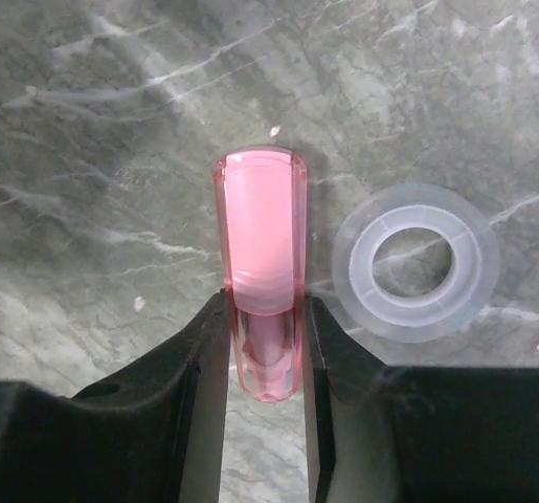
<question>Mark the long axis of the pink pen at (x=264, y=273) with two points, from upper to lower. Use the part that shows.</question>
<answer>(x=256, y=147) and (x=273, y=402)</answer>
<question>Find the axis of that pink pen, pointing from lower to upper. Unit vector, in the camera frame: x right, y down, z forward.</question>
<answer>x=-0.06, y=-0.93, z=-0.35</answer>
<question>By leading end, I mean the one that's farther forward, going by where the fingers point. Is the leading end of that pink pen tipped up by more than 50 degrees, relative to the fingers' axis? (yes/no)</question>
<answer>yes</answer>
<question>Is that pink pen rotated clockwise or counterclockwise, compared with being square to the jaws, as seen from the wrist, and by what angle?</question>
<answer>3 degrees counterclockwise</answer>
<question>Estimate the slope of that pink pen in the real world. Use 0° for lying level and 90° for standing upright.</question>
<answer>1 degree</answer>
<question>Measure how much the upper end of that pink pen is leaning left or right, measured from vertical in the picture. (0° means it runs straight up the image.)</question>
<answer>4 degrees left</answer>
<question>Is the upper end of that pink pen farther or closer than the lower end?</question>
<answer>closer</answer>
